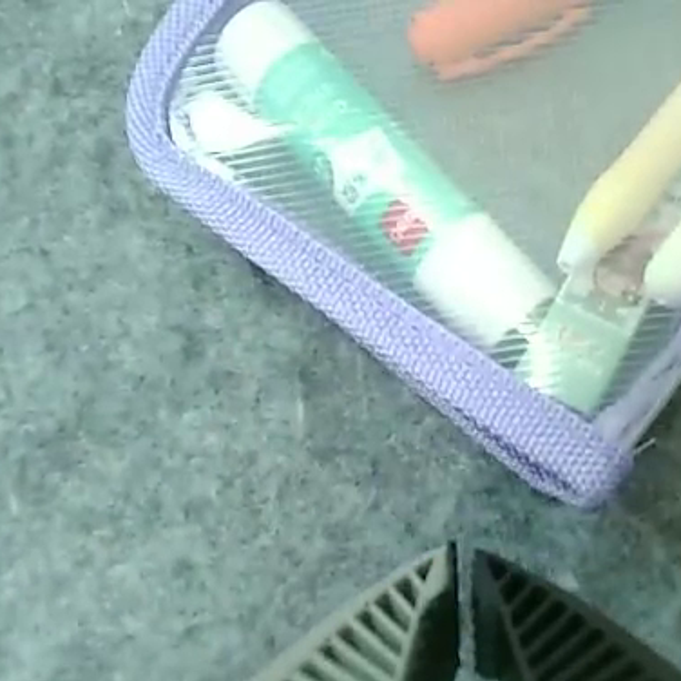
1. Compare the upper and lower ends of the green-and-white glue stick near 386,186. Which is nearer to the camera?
Lower.
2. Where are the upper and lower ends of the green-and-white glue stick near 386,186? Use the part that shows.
235,14 and 514,333
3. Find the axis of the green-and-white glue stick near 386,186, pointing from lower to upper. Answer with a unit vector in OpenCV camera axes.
[-0.56, -0.71, 0.43]
